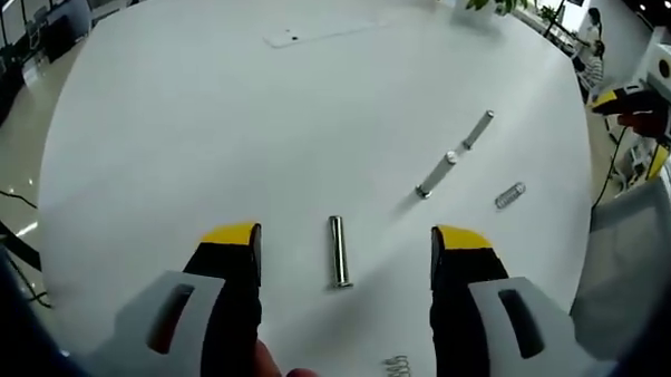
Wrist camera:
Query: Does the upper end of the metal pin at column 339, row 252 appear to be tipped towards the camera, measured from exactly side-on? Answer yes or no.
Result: no
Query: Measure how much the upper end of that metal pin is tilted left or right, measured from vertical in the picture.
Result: left by 5°
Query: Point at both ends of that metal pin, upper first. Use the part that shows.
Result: column 336, row 216 and column 342, row 287
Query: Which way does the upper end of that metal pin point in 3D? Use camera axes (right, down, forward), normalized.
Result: [-0.06, -0.86, 0.50]
